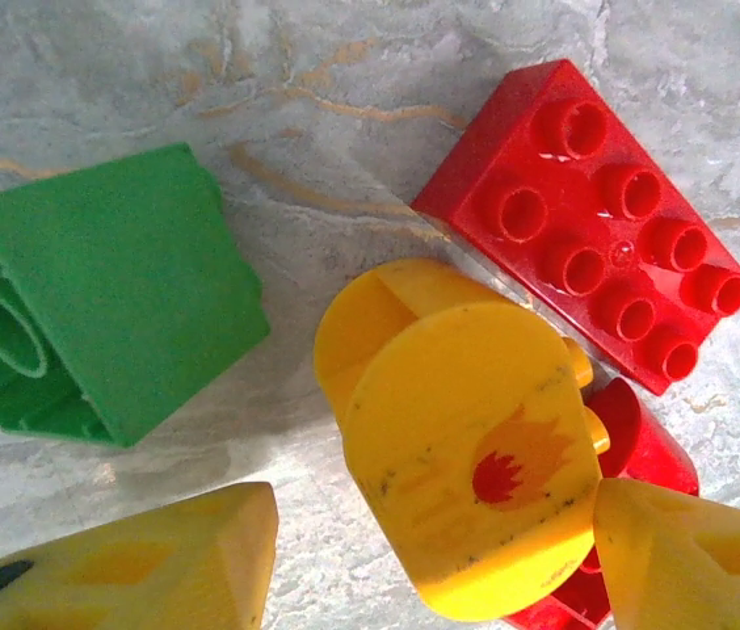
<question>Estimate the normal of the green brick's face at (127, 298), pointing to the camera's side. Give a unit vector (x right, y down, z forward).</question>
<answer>[0.82, -0.06, -0.57]</answer>
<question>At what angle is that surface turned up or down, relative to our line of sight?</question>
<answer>up by 6 degrees</answer>
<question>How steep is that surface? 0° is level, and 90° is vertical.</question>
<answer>46 degrees</answer>
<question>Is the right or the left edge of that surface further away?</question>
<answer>the right edge</answer>
